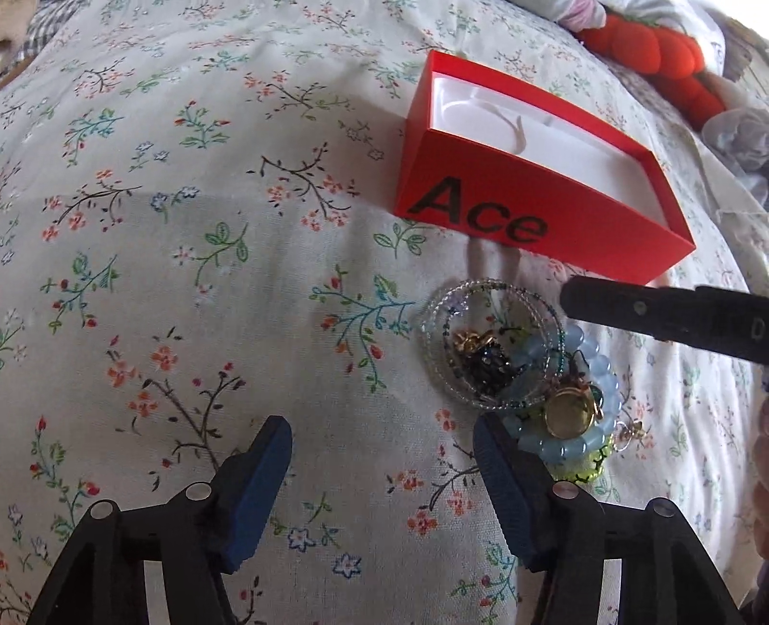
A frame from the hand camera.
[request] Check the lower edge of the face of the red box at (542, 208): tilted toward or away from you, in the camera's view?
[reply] Away
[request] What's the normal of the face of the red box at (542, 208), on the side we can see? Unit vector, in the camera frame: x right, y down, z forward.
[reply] [-0.11, 0.90, -0.43]
